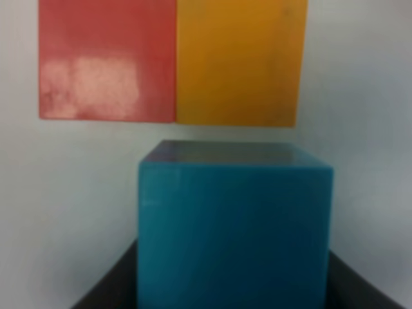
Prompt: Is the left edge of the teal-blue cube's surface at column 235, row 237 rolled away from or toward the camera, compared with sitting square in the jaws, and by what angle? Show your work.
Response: Normal (right, down, forward): (0.03, 0.20, -0.98)
Line between the fingertips: (1.00, 0.01, 0.03)
Result: 0°.

